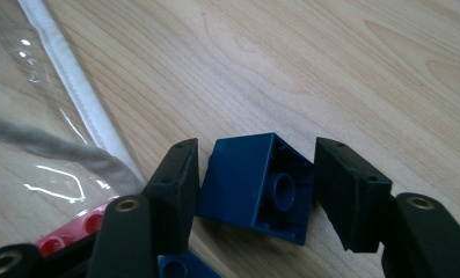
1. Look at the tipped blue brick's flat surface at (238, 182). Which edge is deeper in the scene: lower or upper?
The upper edge.
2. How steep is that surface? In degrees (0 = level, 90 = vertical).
38 degrees.
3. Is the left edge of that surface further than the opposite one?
Yes.
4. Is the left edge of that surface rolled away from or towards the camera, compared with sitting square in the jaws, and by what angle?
Away from the camera by 36 degrees.
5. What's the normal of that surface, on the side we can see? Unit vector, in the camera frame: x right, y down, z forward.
[-0.60, -0.47, -0.65]
